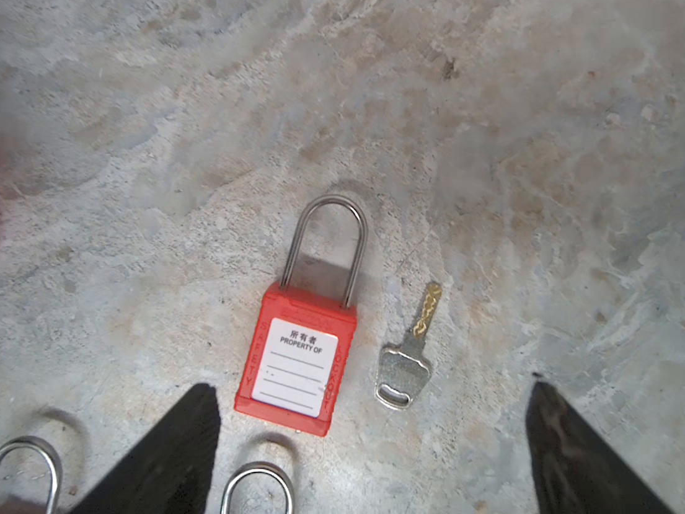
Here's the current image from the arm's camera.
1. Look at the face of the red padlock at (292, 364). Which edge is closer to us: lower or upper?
The upper edge.
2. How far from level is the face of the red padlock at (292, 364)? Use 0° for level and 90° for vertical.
1 degree.
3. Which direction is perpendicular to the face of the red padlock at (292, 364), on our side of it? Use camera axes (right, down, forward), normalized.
(-0.03, 0.17, -0.99)
